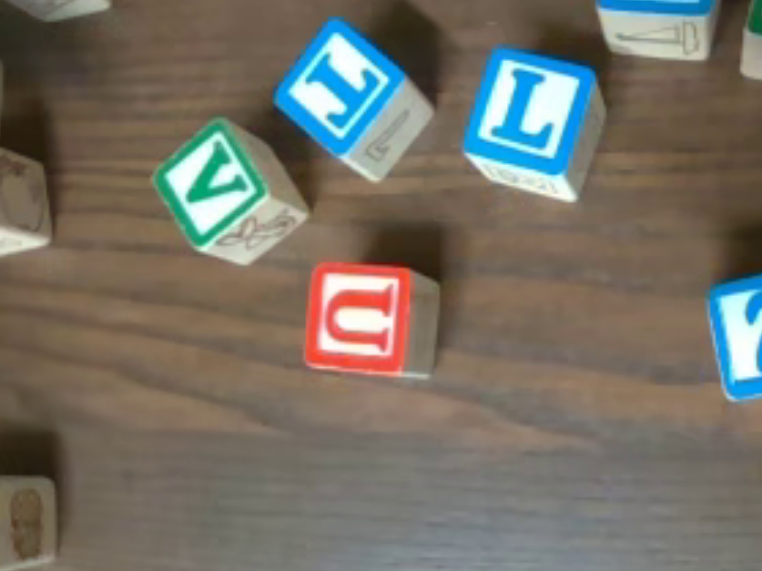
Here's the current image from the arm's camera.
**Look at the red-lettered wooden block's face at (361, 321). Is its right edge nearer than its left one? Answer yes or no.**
Yes.

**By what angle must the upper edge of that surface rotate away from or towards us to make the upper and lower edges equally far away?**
Turn it towards us by 6 deg.

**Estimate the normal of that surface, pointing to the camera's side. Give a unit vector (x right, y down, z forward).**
x=-0.35, y=-0.13, z=-0.93

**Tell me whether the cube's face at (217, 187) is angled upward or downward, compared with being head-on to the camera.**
Up.

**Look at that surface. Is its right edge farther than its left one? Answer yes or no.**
No.

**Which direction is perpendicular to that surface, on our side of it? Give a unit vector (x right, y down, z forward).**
x=-0.34, y=-0.14, z=-0.93

